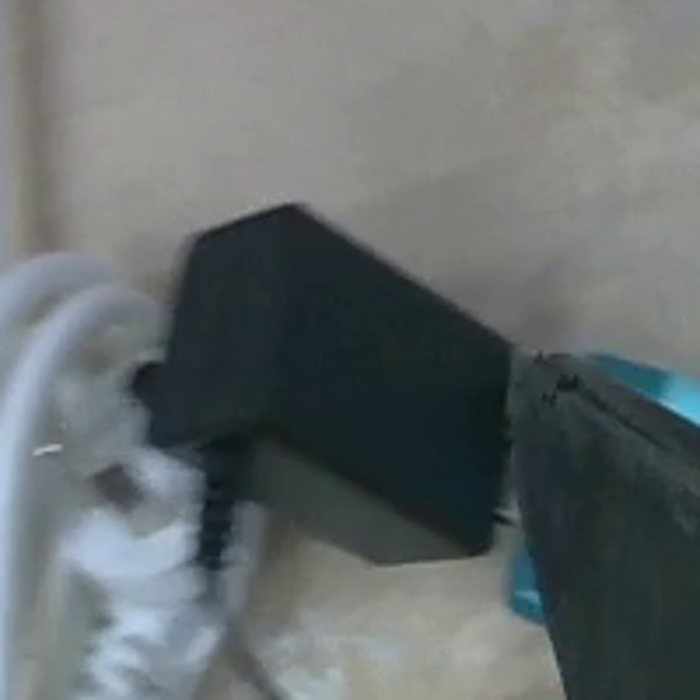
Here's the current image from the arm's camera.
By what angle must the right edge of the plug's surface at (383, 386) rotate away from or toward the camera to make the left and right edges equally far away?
turn it toward the camera by 48 degrees
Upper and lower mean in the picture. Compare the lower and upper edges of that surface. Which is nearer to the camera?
the lower edge
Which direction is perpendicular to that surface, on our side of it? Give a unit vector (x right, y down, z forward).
x=0.71, y=-0.23, z=-0.67
